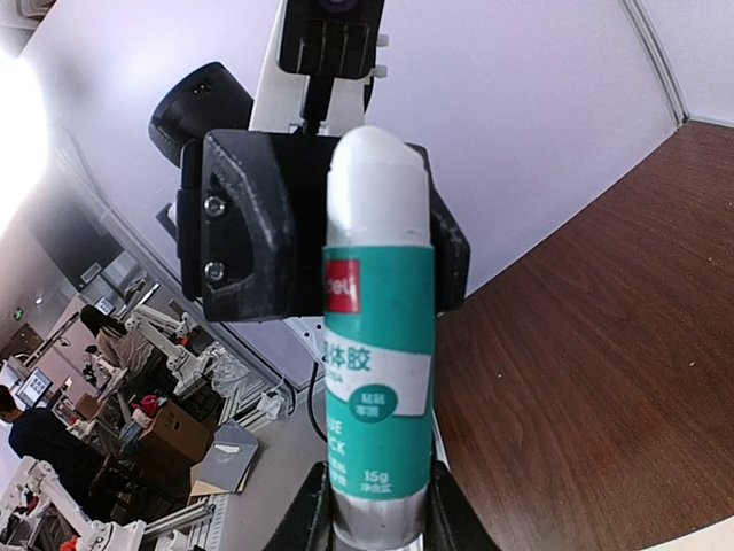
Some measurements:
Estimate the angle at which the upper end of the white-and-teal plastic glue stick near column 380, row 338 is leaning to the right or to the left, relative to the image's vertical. 0 deg
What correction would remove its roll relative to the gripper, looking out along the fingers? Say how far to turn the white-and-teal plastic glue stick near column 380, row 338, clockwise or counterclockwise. Turn it counterclockwise by 1 deg
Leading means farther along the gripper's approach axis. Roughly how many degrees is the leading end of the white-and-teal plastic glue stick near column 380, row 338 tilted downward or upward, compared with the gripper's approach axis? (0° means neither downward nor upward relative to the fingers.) Upward by 69 deg
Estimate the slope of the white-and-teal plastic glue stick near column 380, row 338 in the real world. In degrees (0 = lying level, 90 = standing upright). 46 deg
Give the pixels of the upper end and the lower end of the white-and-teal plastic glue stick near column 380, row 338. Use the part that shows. column 379, row 126 and column 379, row 549
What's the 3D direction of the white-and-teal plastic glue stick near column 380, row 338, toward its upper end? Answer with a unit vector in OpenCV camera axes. (0.00, -1.00, -0.06)
